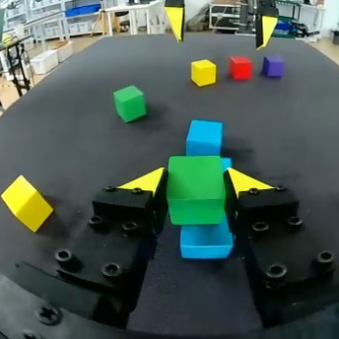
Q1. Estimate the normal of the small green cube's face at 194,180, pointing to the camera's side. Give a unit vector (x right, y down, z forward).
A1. x=-0.09, y=-0.63, z=-0.77

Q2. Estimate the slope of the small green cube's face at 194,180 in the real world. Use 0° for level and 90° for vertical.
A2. 1 deg.

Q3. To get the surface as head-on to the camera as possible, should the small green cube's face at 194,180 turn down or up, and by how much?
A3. Turn it 36 deg down.

